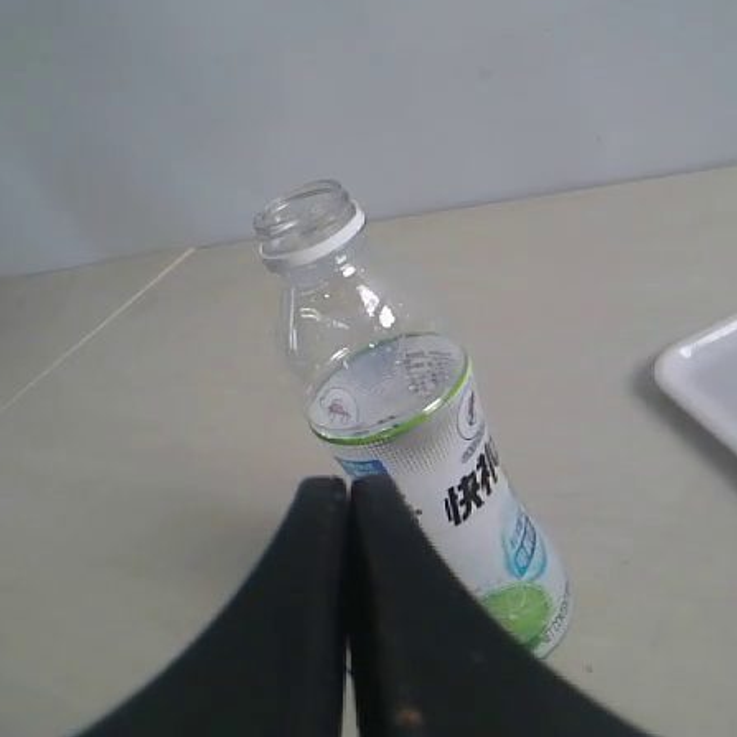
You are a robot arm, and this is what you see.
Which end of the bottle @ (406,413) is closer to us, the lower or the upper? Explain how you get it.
Ends: upper (276,200); lower (552,650)
Axis, lower to upper (right, down, forward): [-0.47, -0.76, -0.44]
Result: Upper
